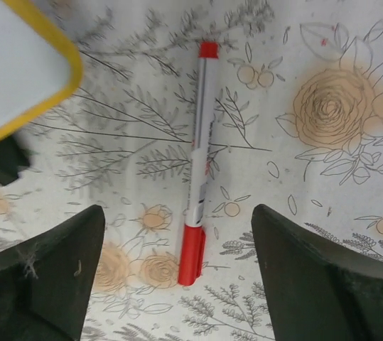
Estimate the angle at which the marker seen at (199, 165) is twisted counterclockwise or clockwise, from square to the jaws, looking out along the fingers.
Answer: 5° clockwise.
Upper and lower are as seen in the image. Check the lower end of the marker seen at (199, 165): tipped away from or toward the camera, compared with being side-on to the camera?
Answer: Away.
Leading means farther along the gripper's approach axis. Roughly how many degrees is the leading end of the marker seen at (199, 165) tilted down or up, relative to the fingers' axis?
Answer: 54° up.
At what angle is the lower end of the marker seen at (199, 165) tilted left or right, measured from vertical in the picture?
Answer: 5° left.
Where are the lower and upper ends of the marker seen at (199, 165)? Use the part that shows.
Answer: (189, 285) and (209, 42)
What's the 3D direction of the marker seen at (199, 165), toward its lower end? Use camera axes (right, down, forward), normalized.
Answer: (-0.07, 0.97, 0.23)
